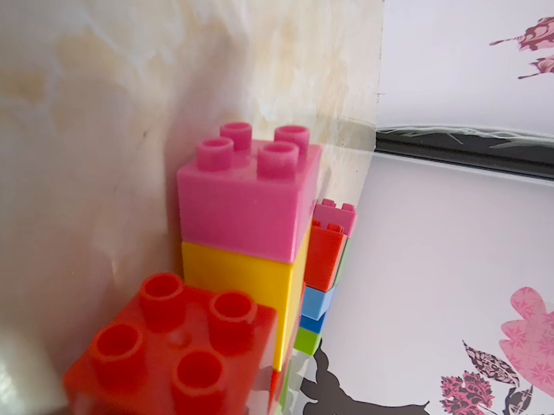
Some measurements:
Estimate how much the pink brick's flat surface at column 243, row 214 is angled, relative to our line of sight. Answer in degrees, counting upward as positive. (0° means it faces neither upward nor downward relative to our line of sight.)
-23
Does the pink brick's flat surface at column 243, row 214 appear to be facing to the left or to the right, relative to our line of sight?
left
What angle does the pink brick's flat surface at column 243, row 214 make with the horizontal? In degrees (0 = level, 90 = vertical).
82°
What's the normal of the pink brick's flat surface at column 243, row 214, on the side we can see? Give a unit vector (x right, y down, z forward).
(-0.21, 0.36, -0.91)
